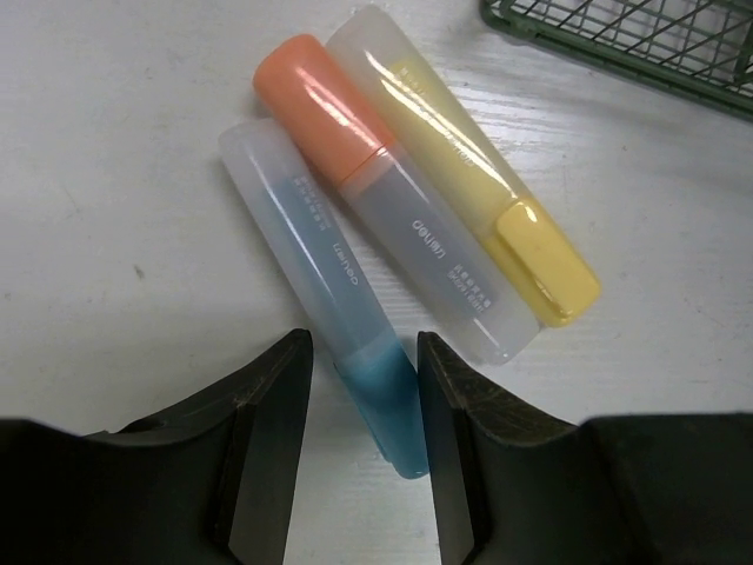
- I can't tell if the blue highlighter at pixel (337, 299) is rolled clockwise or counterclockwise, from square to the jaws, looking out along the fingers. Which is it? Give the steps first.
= Ends: upper (247, 121); lower (426, 473)
Axis, lower to upper (right, down, forward): [-0.44, -0.89, -0.13]
Fingers: [0.00, -0.77, 0.64]
Result: CCW.
